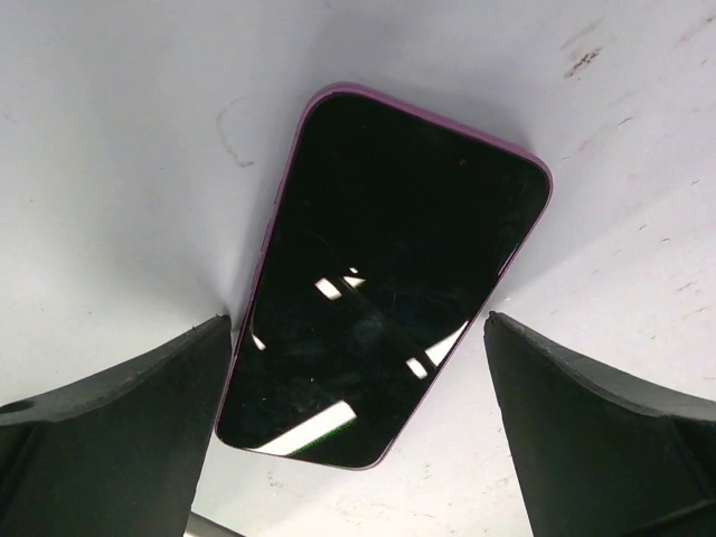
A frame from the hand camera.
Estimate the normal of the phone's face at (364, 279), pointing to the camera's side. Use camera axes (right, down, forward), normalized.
(0.03, 0.53, -0.84)
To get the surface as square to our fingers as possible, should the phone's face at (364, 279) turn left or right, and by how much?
Turn it 2 degrees left.
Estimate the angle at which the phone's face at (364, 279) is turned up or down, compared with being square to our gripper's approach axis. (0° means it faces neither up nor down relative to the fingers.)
18 degrees up.
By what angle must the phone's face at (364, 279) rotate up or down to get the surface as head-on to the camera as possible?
Turn it 34 degrees up.
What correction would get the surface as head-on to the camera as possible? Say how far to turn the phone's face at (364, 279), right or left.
Turn it 3 degrees left.
